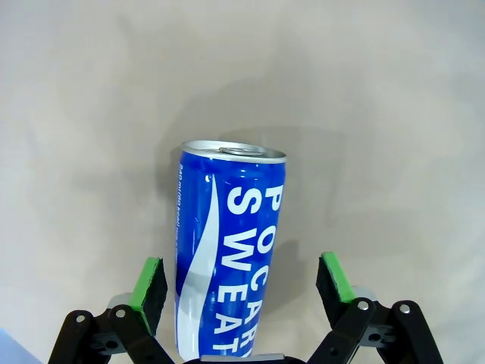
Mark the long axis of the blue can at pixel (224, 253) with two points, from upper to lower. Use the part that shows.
(229, 142) and (219, 363)
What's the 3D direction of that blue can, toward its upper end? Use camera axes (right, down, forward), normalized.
[0.07, -0.97, -0.24]
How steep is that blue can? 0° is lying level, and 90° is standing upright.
1 deg
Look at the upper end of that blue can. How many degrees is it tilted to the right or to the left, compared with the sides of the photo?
to the right by 3 deg
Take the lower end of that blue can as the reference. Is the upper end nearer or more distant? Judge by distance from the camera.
nearer
